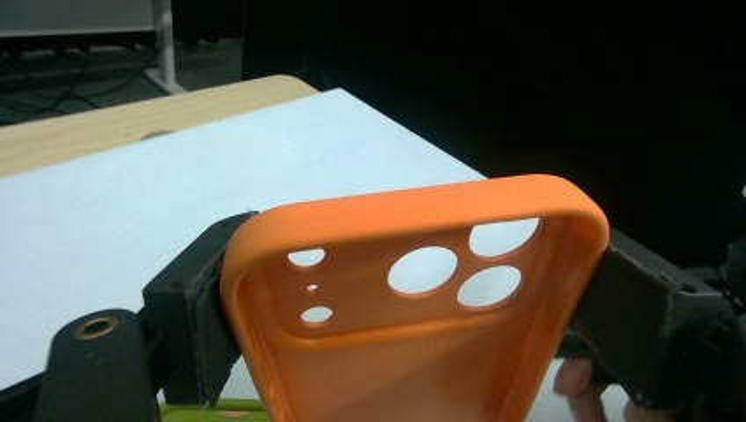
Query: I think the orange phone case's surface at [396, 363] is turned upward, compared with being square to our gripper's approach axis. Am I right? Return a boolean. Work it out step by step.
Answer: Normal (right, down, forward): (0.14, 0.53, -0.83)
Fingers: (0.00, -0.30, 0.95)
Result: false
